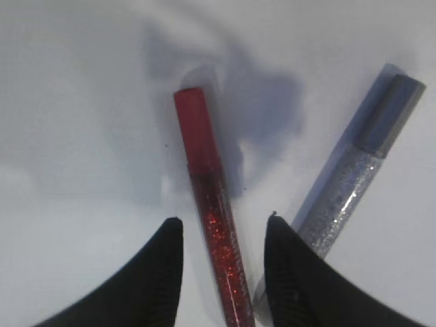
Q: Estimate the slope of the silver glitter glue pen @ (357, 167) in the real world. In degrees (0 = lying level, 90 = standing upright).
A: 0°
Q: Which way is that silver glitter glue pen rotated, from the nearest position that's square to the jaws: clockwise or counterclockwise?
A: Clockwise
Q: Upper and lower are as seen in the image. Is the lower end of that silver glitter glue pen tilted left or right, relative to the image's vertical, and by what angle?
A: Left by 31°
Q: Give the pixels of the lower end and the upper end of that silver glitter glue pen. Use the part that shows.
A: (308, 249) and (411, 78)
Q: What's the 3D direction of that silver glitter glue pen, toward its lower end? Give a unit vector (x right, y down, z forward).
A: [-0.42, 0.87, 0.27]
